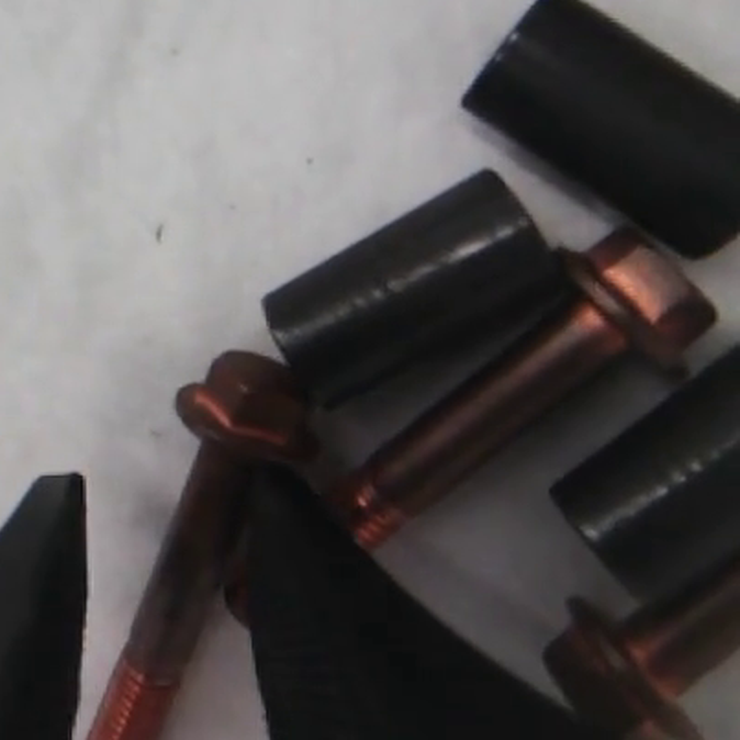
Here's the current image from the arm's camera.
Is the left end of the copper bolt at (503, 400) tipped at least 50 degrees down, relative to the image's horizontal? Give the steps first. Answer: Ends: left (344, 523); right (676, 266)
Result: no
